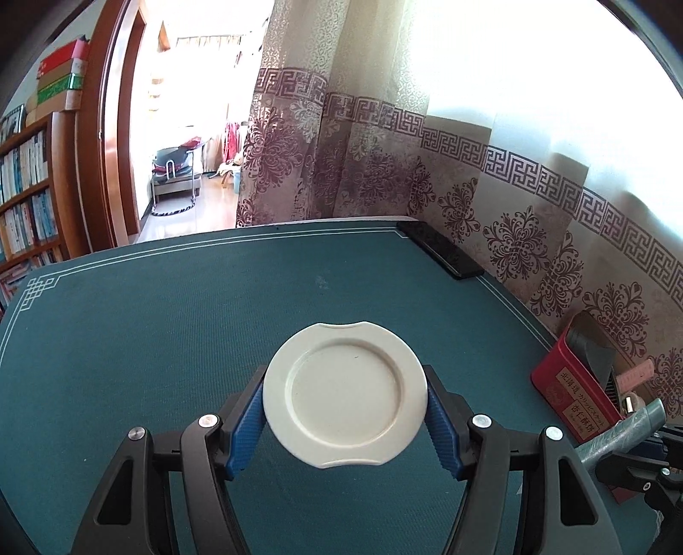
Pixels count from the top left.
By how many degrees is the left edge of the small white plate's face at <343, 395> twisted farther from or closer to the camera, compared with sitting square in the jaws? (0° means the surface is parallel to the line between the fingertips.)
Closer by 3 degrees.
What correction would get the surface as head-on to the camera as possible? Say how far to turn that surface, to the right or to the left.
Turn it left by 3 degrees.
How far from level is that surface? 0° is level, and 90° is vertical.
13 degrees.
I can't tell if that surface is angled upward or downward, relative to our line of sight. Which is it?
Up.
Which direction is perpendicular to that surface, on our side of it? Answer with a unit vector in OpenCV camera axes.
[0.05, -0.69, -0.72]
